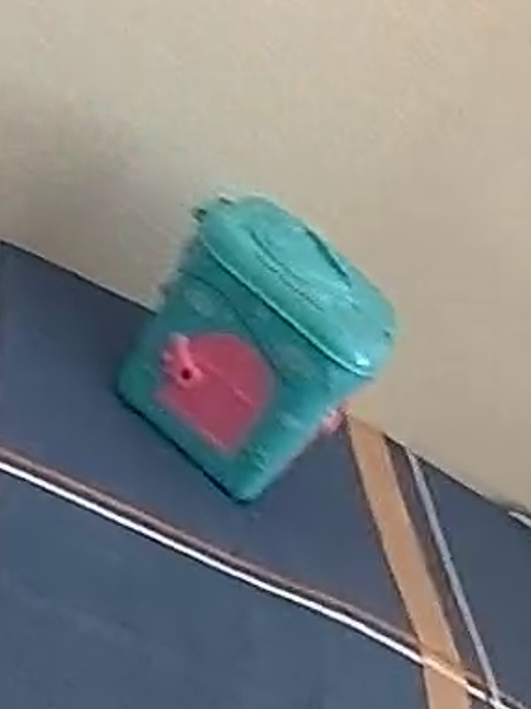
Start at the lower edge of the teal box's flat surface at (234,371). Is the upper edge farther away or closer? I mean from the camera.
closer

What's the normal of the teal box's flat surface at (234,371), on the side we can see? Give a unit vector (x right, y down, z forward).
(-0.31, 0.32, -0.89)

